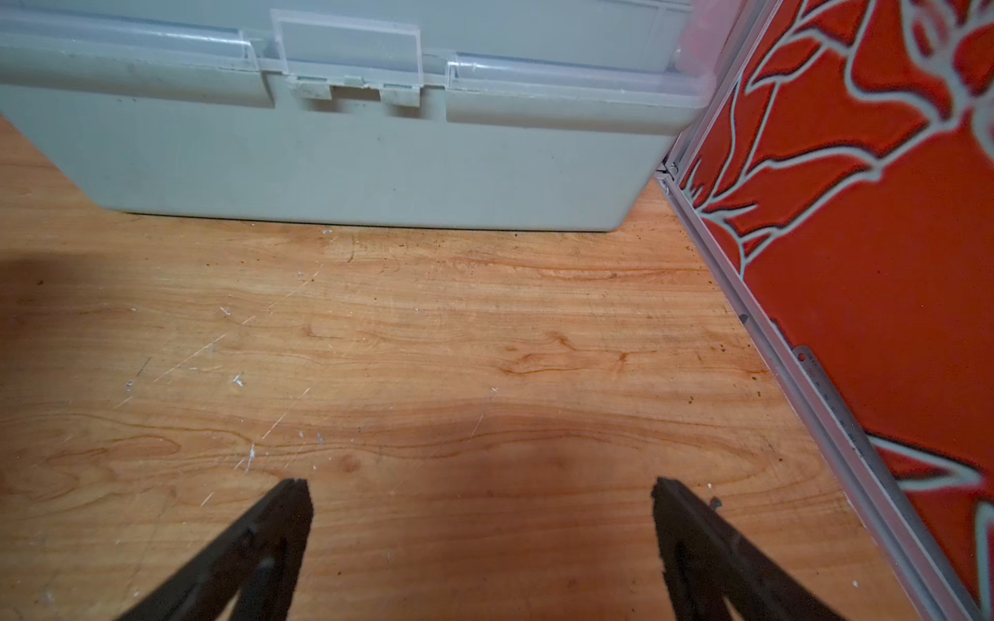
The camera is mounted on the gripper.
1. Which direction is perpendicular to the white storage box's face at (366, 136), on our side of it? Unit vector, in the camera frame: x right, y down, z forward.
[0.07, 0.87, -0.48]
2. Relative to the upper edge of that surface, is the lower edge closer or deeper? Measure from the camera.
Deeper.
